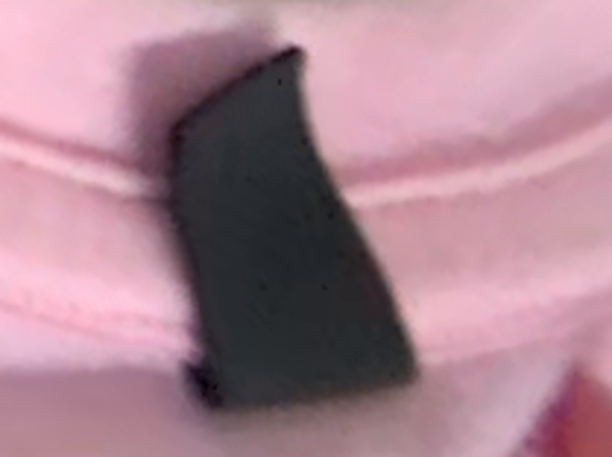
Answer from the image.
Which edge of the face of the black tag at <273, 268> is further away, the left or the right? Right.
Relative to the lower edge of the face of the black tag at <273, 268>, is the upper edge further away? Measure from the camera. No.
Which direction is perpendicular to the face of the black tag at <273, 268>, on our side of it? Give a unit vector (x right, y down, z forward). (0.76, 0.24, -0.60)
